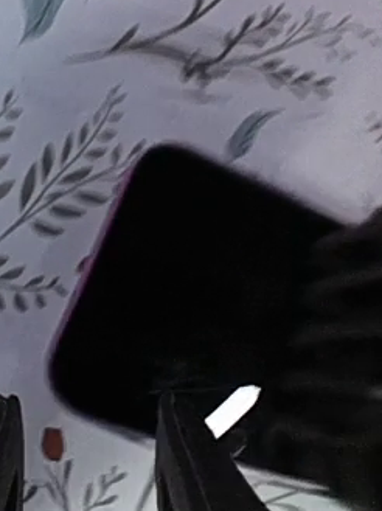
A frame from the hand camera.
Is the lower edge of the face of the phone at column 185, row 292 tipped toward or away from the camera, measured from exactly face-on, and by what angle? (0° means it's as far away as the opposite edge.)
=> Toward by 2°.
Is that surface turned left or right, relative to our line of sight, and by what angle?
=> Right by 14°.
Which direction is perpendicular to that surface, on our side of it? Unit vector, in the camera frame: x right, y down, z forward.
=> (0.25, -0.11, -0.96)
